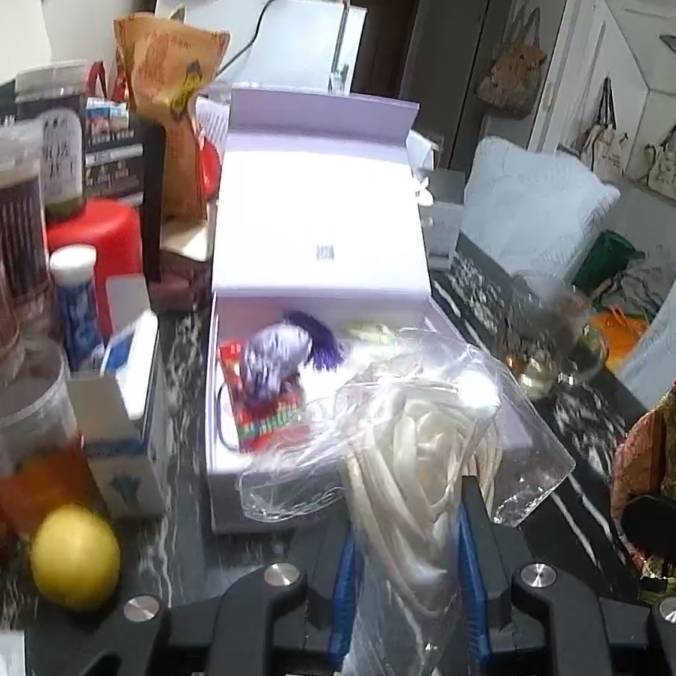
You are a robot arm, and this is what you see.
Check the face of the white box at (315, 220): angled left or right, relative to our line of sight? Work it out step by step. Normal (right, down, forward): x=0.21, y=-0.34, z=-0.92
Result: right
